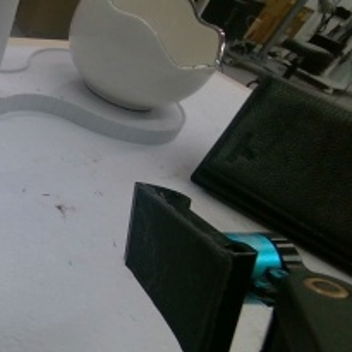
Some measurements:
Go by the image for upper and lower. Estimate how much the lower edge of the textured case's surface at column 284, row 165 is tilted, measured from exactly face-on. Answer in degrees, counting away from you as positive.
4

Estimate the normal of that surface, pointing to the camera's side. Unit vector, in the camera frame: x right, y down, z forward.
[-0.09, 0.09, -0.99]

